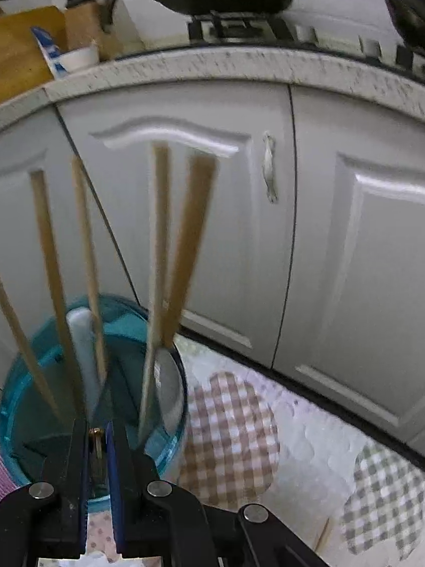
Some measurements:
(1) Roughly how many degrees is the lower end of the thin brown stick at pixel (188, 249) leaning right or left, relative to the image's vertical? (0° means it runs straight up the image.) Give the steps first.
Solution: Ends: lower (164, 345); upper (206, 154)
Result: 13° left
